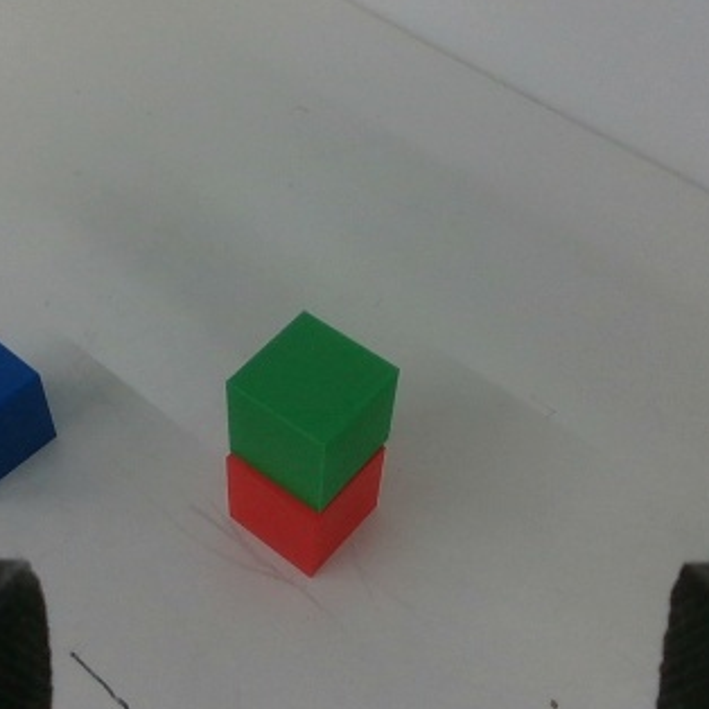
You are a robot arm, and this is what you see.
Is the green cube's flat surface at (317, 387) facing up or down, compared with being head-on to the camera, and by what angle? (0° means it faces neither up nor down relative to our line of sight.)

up by 35°

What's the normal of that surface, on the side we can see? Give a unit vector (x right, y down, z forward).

(0.05, -0.60, -0.80)

